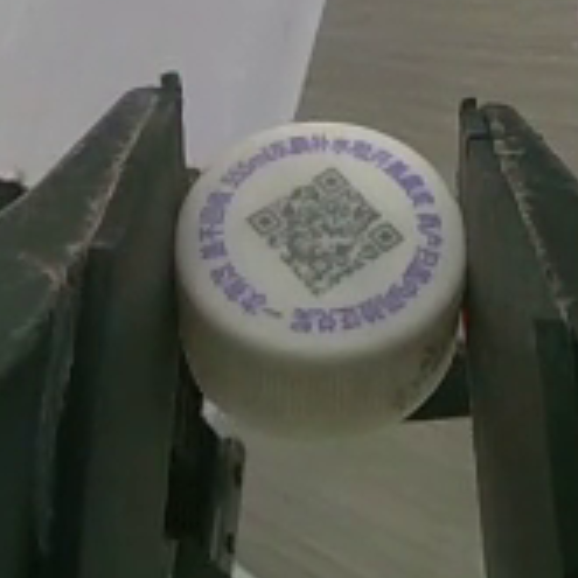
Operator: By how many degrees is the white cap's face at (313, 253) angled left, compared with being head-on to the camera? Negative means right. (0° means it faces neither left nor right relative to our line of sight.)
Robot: -2
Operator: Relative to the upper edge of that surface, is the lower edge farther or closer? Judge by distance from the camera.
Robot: closer
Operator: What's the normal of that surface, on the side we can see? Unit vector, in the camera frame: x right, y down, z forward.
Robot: [0.01, -0.59, -0.81]
